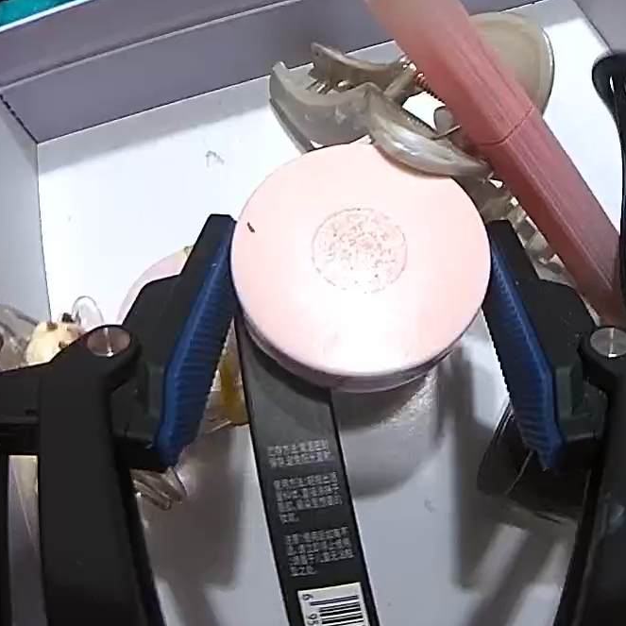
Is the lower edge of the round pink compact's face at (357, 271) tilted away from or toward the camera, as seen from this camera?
toward
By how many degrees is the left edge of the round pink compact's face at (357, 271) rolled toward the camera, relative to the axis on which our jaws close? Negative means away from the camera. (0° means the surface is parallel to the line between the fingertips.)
1
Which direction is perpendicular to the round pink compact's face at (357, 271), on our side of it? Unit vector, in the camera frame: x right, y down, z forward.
(-0.03, -0.27, -0.96)
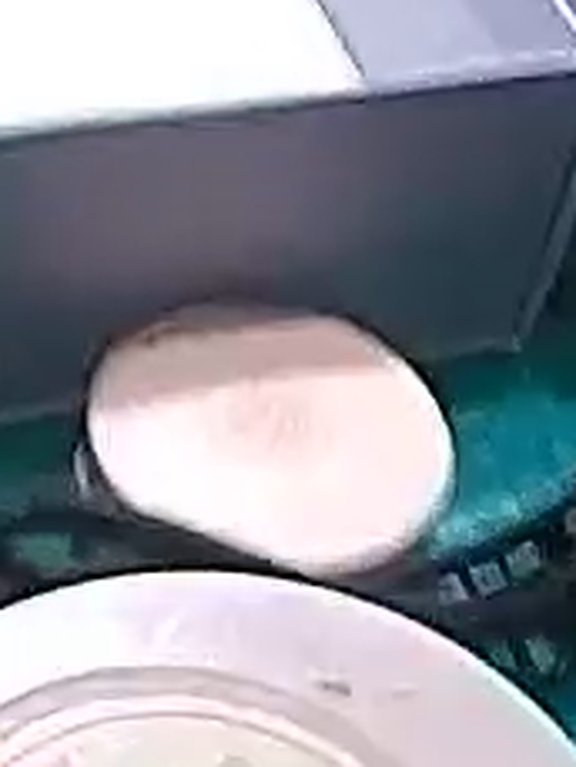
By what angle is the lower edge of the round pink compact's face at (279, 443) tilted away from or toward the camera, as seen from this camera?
42 degrees toward
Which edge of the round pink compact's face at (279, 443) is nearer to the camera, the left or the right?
left
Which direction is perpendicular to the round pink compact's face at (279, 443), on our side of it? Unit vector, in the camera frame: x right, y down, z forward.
(0.17, -0.68, -0.71)
